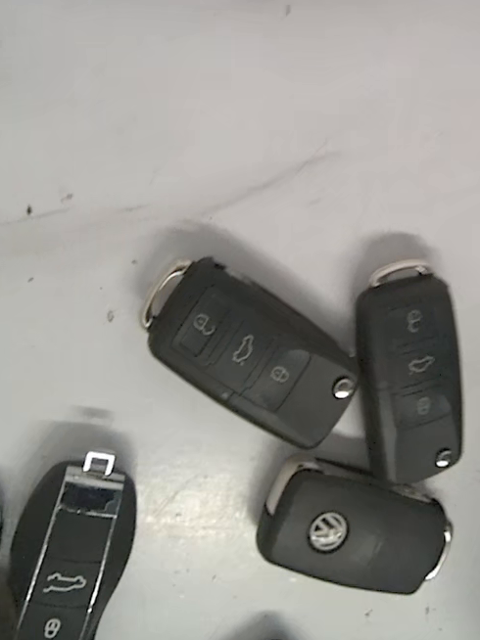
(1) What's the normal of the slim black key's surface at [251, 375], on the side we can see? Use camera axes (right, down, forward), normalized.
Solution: (0.21, 0.29, -0.93)
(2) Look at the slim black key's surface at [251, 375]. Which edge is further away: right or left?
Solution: right
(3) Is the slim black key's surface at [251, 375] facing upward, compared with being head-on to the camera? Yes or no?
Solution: no
